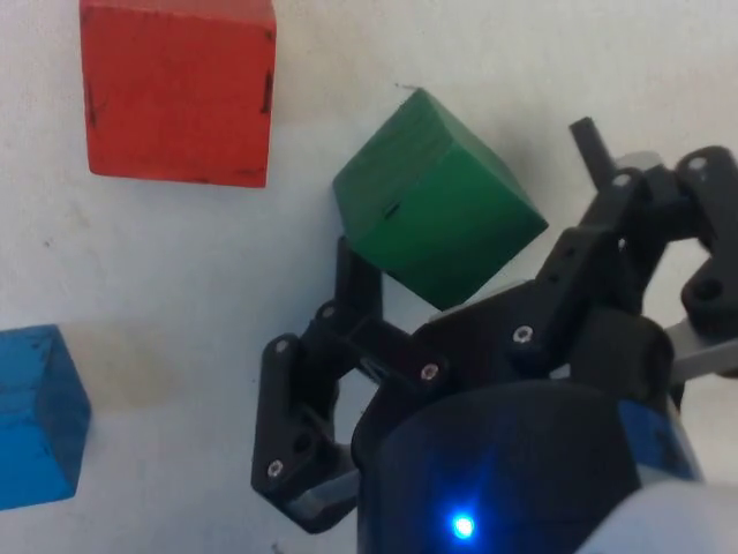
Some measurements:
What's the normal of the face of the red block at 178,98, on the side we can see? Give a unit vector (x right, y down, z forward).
x=0.18, y=0.58, z=-0.79
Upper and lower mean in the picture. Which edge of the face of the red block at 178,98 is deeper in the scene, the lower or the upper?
lower
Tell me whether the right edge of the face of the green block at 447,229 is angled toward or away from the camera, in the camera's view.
away
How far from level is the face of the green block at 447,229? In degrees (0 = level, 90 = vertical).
1 degree
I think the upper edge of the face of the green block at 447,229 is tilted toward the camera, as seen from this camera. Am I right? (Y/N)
Y
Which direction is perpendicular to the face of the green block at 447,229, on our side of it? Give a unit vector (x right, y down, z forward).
x=0.18, y=0.55, z=-0.81
